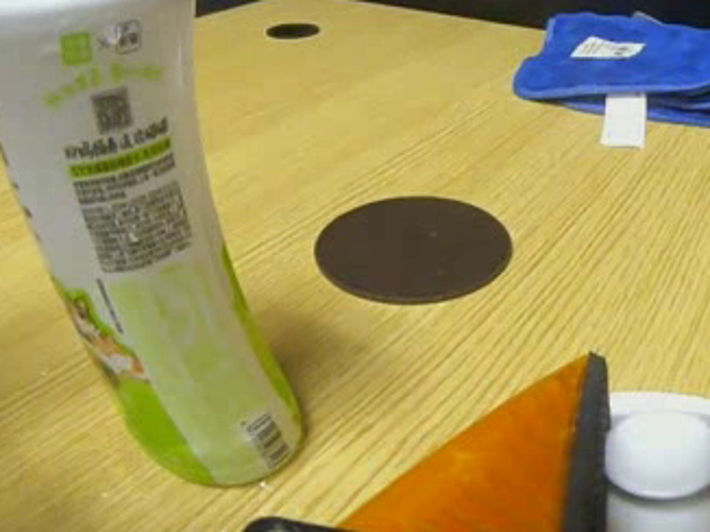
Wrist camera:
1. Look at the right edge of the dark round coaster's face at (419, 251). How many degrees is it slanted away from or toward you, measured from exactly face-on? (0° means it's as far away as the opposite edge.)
8 deg toward me
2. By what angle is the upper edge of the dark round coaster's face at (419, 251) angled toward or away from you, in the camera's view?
54 deg away from me
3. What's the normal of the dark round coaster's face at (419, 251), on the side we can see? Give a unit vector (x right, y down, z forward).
[-0.13, -0.80, -0.59]
